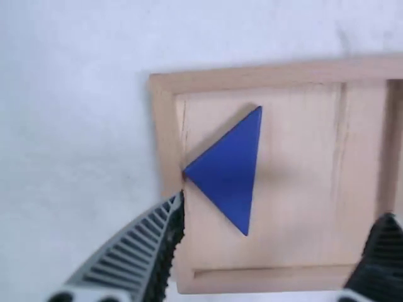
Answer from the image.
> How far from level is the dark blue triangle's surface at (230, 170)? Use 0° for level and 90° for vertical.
3 deg
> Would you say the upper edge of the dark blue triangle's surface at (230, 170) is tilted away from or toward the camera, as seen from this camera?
Toward
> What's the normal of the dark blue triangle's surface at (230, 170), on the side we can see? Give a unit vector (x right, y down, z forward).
[-0.10, 0.25, -0.96]
